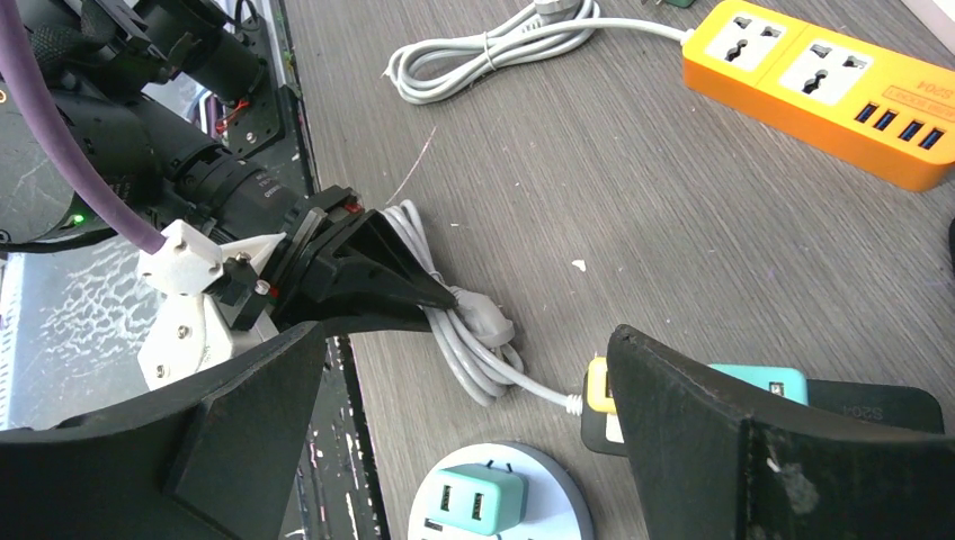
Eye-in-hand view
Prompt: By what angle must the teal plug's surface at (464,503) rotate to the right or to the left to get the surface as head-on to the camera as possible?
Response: Turn it 26 degrees to the right.

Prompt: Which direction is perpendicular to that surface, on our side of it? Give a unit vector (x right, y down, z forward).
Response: [-0.41, -0.27, -0.87]

